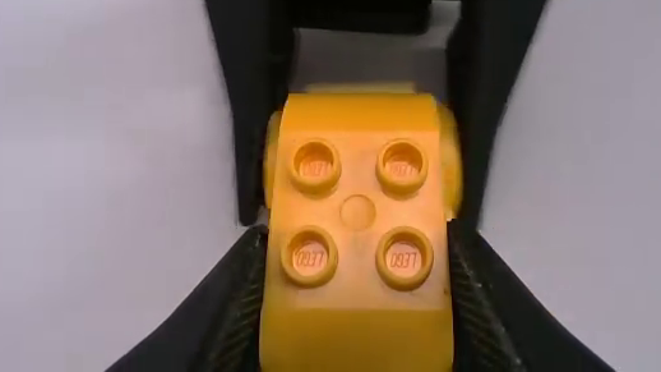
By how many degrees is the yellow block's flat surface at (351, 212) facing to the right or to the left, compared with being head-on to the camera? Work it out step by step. Normal (right, down, forward): [-0.07, -0.30, -0.95]
Result: left by 2 degrees
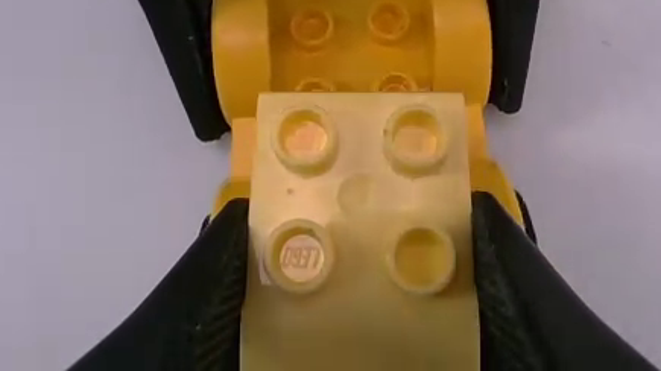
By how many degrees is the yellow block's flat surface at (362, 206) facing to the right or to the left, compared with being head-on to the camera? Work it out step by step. Normal (right, down, forward): [-0.06, -0.11, -0.99]
Result: 0 degrees
